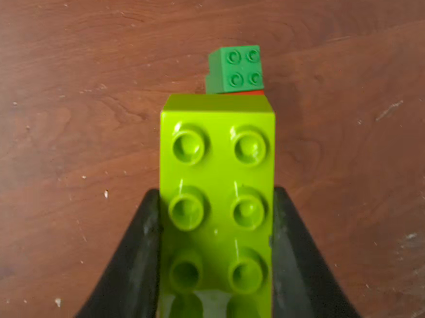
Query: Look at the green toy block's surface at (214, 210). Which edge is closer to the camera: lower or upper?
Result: The upper edge
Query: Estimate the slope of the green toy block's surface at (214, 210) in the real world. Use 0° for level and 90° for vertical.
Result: 18°
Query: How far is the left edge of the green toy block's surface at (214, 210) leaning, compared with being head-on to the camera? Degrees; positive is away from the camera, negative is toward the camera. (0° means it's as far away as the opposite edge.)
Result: -1
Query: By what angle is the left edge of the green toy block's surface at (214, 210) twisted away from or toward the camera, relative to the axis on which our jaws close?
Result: 2° toward the camera
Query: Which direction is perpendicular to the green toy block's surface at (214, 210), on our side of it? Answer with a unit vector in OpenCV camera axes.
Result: (0.01, 0.32, -0.95)
